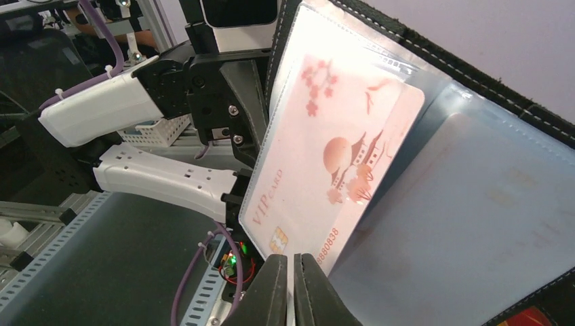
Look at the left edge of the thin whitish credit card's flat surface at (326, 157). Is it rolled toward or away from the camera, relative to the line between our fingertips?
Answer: Away
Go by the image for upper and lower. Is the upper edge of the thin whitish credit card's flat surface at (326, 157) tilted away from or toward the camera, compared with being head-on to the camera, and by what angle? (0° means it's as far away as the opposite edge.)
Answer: 0 deg
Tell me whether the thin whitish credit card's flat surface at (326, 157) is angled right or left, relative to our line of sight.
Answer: Left
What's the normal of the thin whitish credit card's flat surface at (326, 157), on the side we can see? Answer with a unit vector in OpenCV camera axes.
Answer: x=-0.76, y=0.01, z=-0.65
